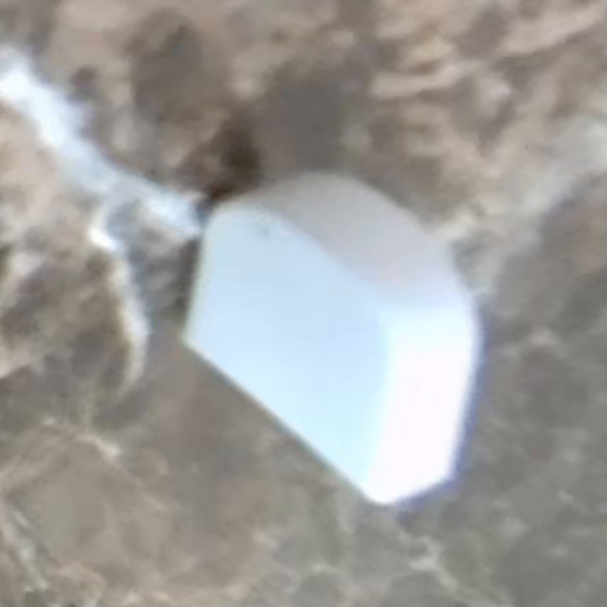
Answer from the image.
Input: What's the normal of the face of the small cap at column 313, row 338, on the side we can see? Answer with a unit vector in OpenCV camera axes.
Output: [-0.69, 0.42, -0.59]
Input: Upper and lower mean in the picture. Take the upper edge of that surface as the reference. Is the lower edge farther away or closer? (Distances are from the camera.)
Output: farther away
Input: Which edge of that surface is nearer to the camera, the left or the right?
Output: right
